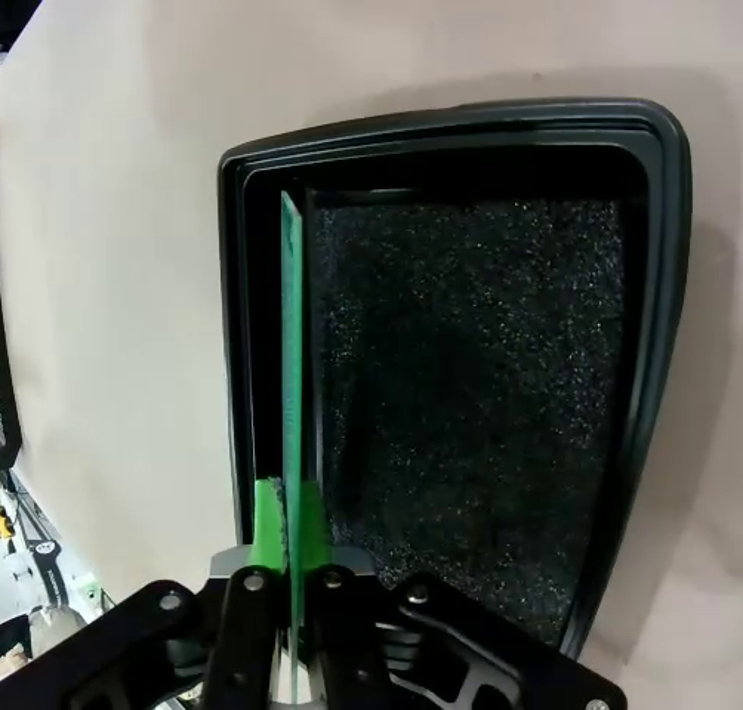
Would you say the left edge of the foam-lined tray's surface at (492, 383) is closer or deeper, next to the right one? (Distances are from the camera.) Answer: Deeper
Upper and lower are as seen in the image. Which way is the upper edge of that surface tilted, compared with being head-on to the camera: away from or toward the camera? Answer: Toward the camera
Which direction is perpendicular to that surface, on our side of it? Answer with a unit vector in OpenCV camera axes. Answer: (-0.64, 0.18, -0.75)
